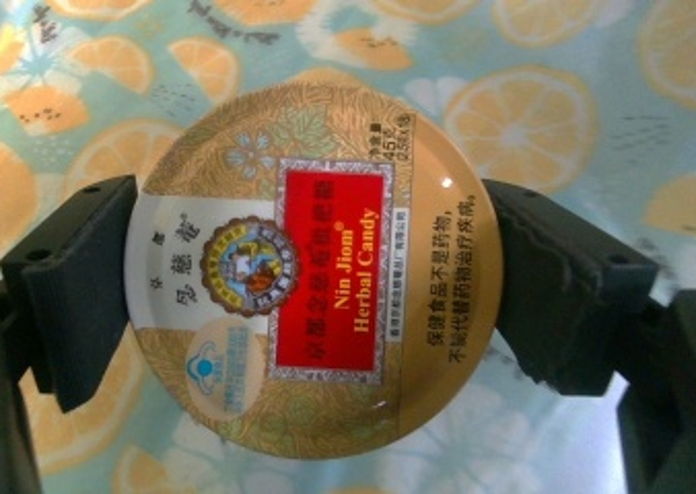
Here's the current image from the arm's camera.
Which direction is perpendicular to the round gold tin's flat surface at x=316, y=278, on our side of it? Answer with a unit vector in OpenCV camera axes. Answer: [0.16, -0.02, -0.99]
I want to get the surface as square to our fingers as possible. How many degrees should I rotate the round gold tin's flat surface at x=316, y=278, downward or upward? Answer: turn it 19° downward
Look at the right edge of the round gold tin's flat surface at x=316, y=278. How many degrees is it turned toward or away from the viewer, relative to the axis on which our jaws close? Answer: 0°
